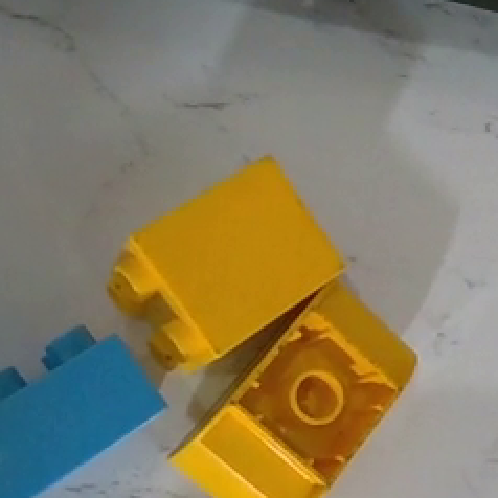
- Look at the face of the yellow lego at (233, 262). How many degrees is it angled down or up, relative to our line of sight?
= up by 14°
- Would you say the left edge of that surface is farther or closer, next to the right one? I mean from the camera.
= closer
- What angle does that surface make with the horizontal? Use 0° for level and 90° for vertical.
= 0°
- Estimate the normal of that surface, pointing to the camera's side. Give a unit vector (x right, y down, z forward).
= (0.27, -0.25, -0.93)
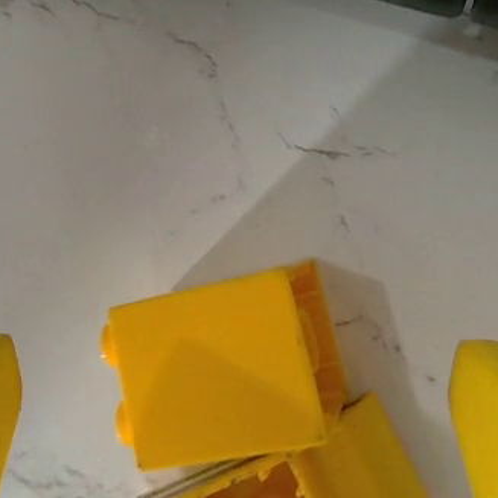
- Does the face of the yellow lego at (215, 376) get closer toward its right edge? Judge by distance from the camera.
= yes
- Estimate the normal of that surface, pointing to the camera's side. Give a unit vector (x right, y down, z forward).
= (-0.28, 0.04, -0.96)
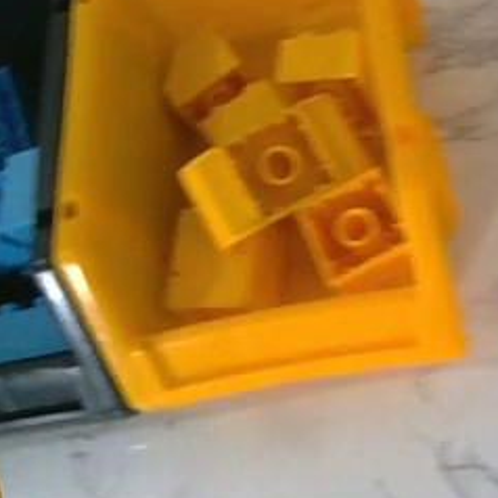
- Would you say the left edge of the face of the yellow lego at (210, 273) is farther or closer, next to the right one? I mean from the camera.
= farther
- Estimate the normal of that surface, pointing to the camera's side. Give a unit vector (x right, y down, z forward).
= (-0.39, -0.34, -0.86)
